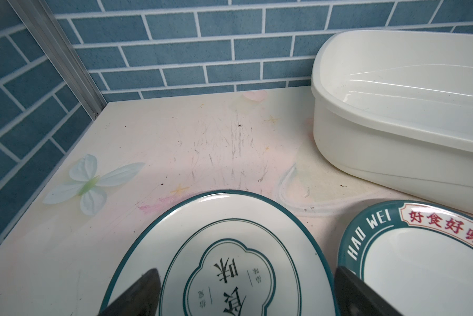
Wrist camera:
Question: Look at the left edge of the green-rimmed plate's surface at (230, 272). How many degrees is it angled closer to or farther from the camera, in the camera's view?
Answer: 6° farther

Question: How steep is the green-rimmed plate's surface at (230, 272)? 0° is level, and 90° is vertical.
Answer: 2°

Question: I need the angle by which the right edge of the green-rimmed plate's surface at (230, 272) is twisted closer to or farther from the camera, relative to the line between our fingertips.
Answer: 2° closer

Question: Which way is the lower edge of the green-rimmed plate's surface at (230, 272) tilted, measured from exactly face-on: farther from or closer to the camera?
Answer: Closer

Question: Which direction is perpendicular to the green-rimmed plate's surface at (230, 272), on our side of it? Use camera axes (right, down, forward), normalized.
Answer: (-0.07, -0.70, -0.71)

